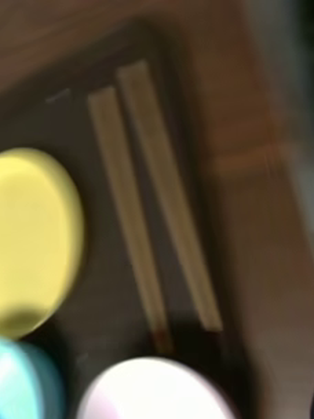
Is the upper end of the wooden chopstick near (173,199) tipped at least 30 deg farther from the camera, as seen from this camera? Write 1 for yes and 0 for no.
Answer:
0
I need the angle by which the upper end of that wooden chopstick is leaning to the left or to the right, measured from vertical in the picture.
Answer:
Left by 18 deg
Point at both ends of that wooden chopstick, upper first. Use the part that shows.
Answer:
(130,64) and (216,331)
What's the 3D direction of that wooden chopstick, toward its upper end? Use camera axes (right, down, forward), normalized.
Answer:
(-0.28, -0.91, 0.31)
